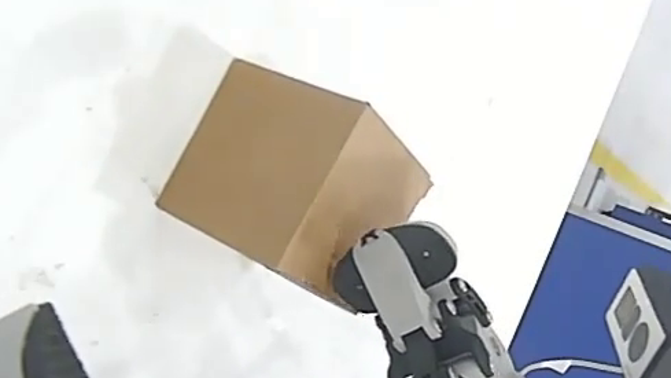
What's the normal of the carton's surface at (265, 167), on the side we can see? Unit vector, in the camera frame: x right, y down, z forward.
(-0.46, -0.38, -0.80)
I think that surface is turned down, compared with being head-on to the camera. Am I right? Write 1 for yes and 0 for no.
0
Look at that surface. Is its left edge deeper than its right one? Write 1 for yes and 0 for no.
1
